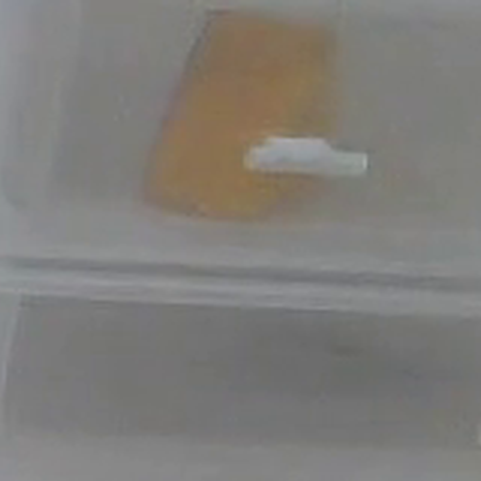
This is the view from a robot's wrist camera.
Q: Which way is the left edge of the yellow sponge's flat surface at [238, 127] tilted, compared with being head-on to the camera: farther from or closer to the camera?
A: closer to the camera
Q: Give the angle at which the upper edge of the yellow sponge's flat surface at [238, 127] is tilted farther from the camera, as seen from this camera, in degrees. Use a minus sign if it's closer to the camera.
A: -19
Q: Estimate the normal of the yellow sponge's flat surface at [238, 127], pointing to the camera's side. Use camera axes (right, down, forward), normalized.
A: x=0.27, y=0.37, z=-0.89
